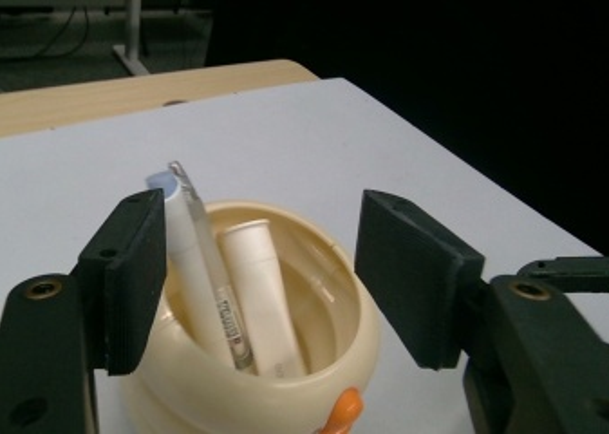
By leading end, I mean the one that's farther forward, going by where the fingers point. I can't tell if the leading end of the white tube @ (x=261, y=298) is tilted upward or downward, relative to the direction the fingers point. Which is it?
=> Up
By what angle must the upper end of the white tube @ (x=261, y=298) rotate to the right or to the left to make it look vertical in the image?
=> Turn it 14° right
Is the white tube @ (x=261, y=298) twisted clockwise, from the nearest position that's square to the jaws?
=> No
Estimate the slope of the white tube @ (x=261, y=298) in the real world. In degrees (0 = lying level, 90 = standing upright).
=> 29°
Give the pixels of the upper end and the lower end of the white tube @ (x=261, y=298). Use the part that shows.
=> (x=242, y=223) and (x=281, y=380)
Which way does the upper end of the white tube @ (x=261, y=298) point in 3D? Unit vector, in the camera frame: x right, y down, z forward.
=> (-0.26, -0.96, 0.13)
